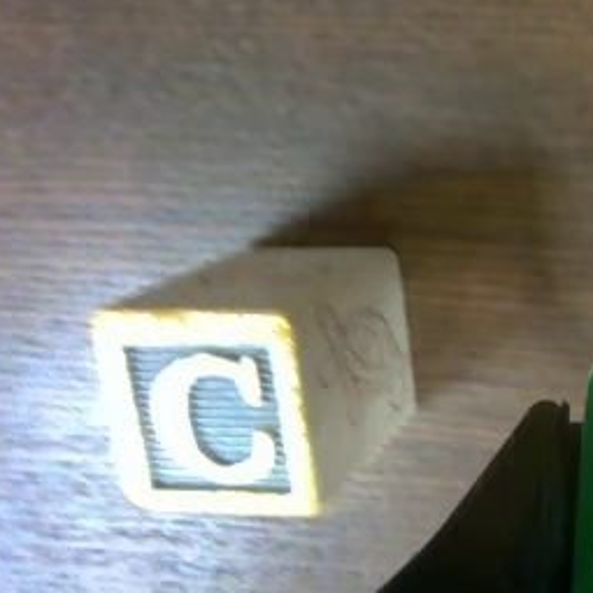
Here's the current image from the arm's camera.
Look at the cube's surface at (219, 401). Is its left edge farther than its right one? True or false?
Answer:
true
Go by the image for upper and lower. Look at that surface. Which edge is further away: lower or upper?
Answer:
lower
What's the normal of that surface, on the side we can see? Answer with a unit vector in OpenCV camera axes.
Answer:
(-0.51, 0.31, -0.80)
